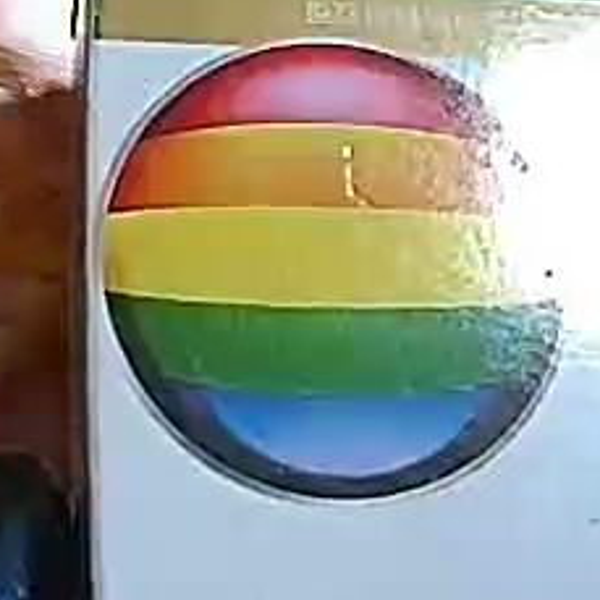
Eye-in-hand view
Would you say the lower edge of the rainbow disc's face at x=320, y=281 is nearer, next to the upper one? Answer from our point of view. Yep.
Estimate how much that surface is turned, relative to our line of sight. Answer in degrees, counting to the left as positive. -12
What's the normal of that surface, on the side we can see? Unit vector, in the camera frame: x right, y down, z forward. x=0.19, y=-0.25, z=-0.95
